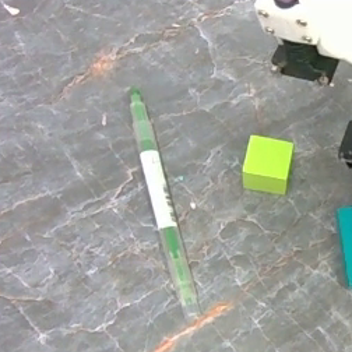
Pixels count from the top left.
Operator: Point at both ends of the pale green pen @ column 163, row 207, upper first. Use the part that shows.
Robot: column 132, row 88 and column 192, row 319
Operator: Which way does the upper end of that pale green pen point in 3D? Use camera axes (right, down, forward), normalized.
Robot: [-0.20, -0.90, 0.38]
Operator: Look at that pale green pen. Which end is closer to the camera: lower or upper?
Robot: lower
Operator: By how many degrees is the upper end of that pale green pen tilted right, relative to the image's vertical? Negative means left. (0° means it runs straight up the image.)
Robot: -15
